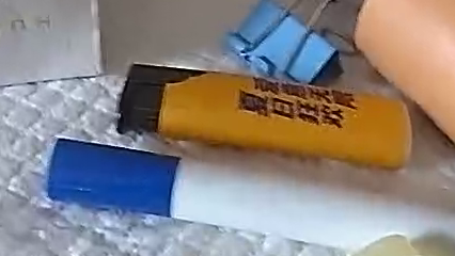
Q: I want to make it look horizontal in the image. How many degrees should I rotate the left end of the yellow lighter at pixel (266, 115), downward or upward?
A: Turn it down by 9°
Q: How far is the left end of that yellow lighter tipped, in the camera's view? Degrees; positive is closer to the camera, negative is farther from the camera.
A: -1
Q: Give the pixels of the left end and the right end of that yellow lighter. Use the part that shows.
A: (119, 96) and (411, 142)
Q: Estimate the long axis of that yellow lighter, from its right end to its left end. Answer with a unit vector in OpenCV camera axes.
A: [-0.99, -0.15, 0.07]
